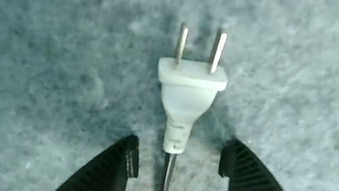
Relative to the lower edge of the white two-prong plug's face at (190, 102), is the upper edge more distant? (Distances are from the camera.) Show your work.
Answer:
Normal (right, down, forward): [0.05, 0.53, -0.84]
Result: Nope.
